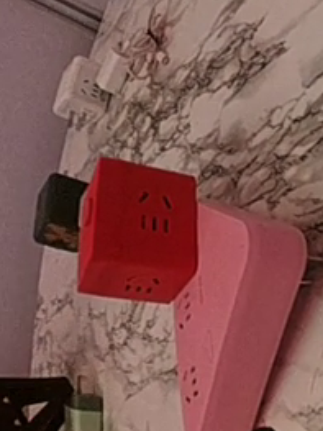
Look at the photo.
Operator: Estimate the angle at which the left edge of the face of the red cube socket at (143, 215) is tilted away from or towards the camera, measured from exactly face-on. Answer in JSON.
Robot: {"direction": "towards", "degrees": 18}
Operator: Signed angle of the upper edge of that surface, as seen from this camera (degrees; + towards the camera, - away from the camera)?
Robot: -26
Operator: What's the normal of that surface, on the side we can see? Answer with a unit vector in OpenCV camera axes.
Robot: (0.30, -0.42, -0.86)
